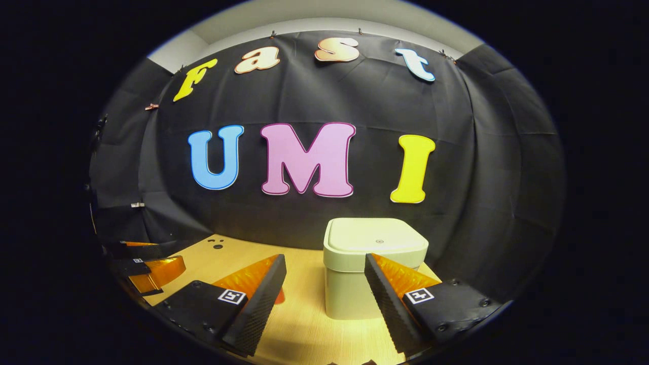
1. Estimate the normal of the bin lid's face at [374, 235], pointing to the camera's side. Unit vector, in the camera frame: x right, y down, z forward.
x=-0.01, y=-1.00, z=-0.07
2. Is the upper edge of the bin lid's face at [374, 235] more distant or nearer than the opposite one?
more distant
